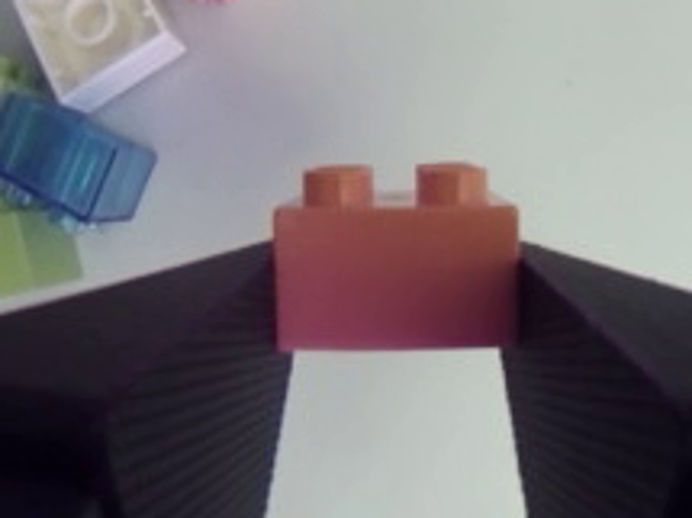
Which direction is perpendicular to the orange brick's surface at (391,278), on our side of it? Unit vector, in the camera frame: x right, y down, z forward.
x=-0.07, y=0.17, z=-0.98
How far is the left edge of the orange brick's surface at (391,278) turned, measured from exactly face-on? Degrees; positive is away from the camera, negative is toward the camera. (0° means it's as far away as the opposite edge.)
1
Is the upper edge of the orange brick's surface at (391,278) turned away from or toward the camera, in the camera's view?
toward
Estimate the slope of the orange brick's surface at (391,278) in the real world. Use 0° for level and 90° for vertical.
5 degrees
